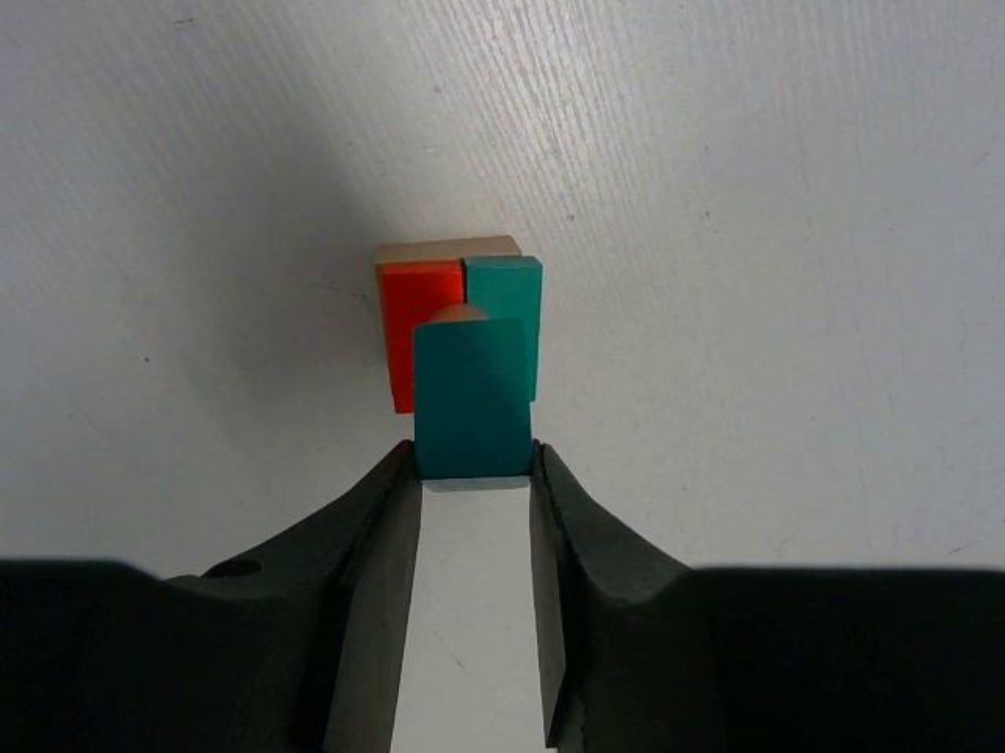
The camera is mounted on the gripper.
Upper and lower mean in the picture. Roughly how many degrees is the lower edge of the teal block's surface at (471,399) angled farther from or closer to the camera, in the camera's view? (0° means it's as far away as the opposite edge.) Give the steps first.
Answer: Normal (right, down, forward): (-0.01, -0.16, -0.99)
Result: closer by 7 deg
